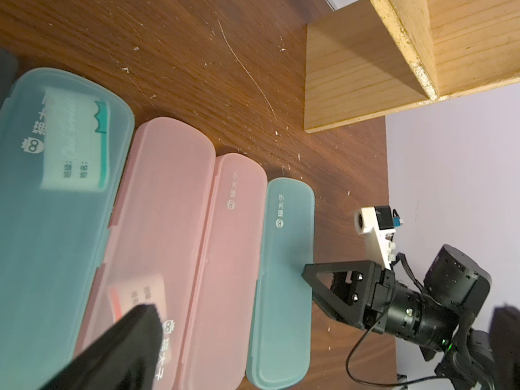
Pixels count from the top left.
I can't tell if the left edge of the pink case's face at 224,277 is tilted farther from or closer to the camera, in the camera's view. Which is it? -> closer to the camera
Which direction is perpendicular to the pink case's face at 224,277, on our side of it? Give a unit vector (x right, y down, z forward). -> x=0.74, y=-0.08, z=-0.66
